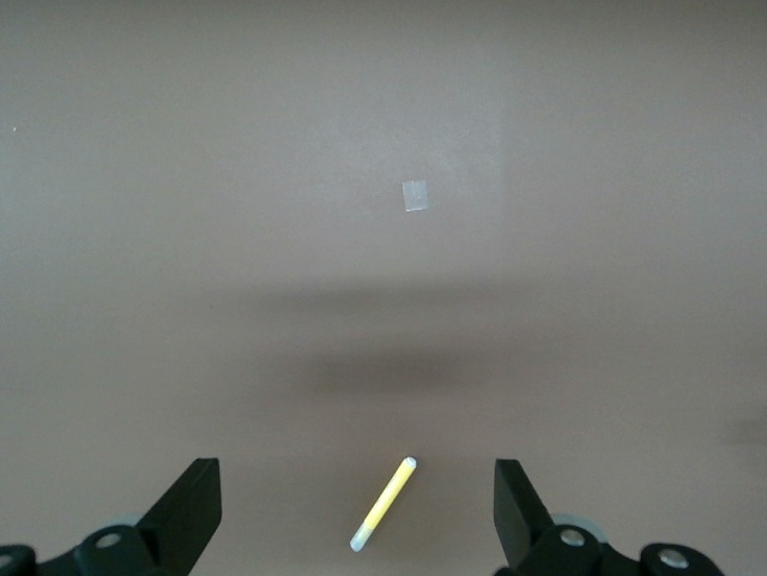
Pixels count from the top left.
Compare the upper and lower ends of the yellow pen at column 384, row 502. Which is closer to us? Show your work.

Ends: lower column 352, row 550; upper column 414, row 457
Axis, upper to lower (right, down, forward): x=-0.51, y=0.85, z=0.15
Result: the upper end

